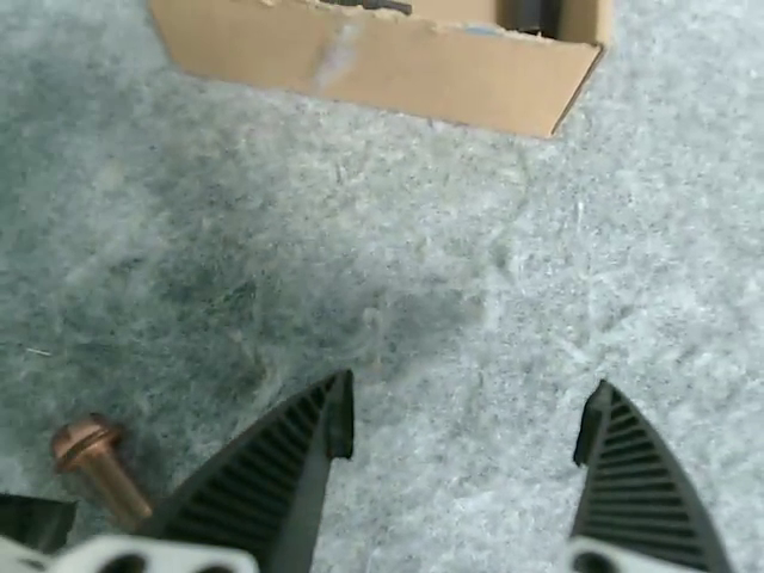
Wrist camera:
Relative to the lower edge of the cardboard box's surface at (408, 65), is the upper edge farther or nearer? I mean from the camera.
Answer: Nearer.
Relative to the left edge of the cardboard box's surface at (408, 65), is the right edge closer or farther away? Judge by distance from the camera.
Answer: Closer.
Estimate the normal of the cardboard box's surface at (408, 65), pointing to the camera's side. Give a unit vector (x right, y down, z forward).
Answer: (-0.17, 0.95, -0.28)
